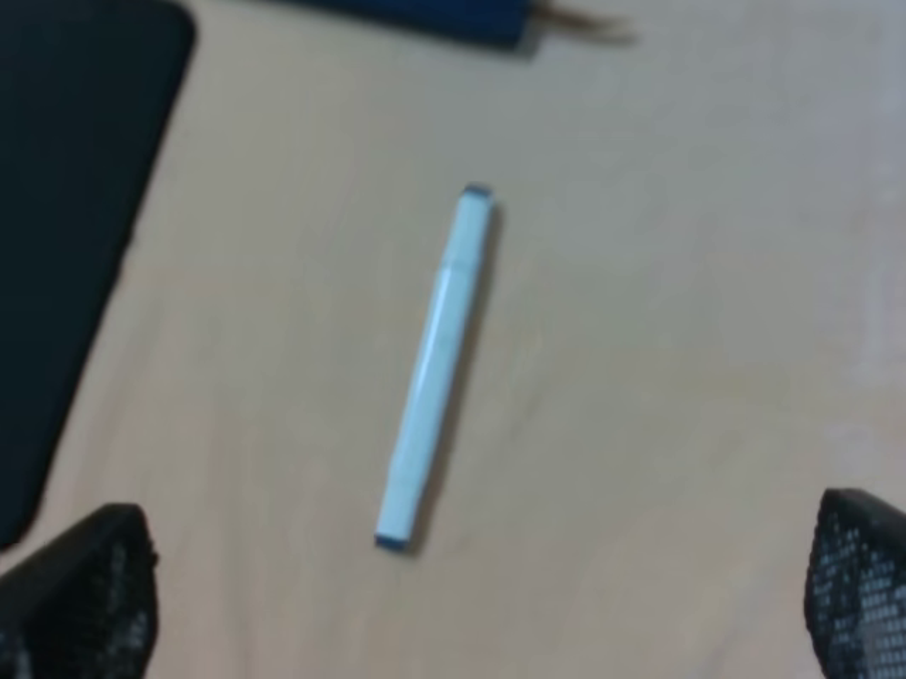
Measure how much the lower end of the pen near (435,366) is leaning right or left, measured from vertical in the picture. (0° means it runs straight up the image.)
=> 14 degrees left
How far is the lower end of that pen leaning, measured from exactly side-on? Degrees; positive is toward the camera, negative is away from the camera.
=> 6
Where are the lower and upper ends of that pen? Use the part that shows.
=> (389,549) and (480,187)
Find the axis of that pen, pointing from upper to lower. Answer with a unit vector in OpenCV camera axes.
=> (-0.24, 0.96, -0.14)
